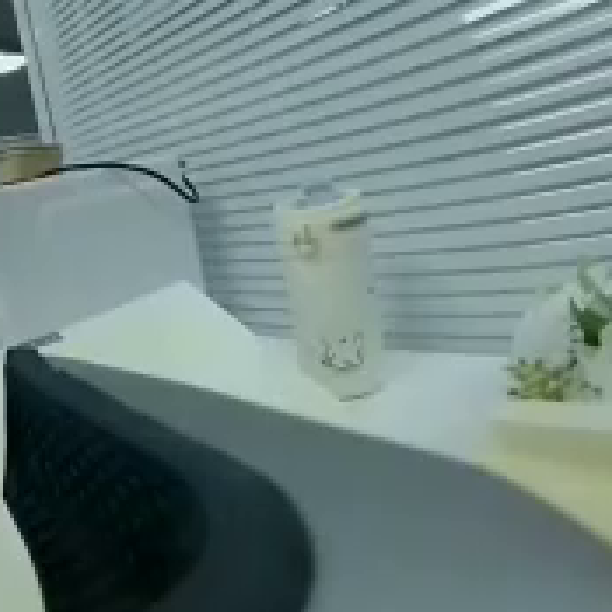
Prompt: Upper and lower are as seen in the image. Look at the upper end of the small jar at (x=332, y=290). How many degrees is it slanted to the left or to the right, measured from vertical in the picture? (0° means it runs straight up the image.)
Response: 8 degrees left.

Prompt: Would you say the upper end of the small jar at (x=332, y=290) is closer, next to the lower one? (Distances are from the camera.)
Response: Yes.

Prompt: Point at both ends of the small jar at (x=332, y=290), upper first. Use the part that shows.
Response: (x=315, y=188) and (x=344, y=398)

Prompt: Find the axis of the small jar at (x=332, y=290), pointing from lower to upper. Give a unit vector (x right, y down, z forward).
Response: (-0.13, -0.93, -0.34)

